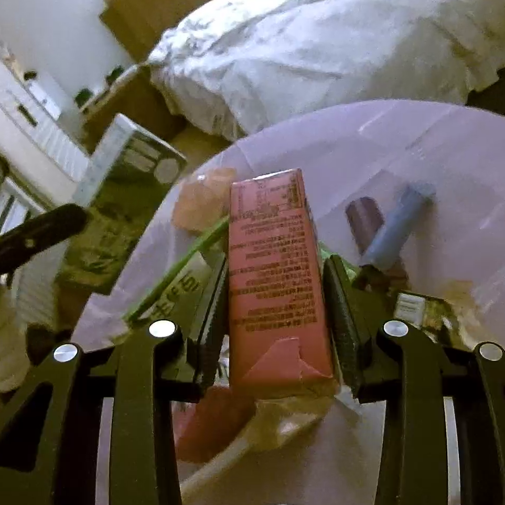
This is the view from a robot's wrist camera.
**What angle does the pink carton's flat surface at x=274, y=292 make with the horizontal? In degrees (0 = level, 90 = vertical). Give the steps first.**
Normal (right, down, forward): x=-0.22, y=-0.48, z=-0.85
Up: x=-0.56, y=-0.47, z=-0.68
Result: 22 degrees.

